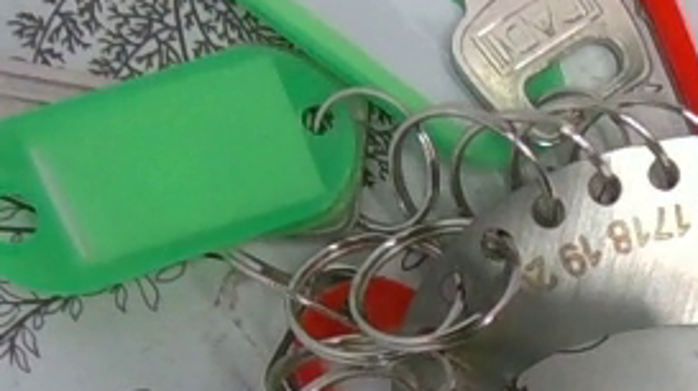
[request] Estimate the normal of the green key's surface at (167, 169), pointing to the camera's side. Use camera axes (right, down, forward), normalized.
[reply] (-0.21, -0.15, -0.97)
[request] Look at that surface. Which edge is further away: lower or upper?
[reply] upper
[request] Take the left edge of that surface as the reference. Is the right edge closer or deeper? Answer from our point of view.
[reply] closer
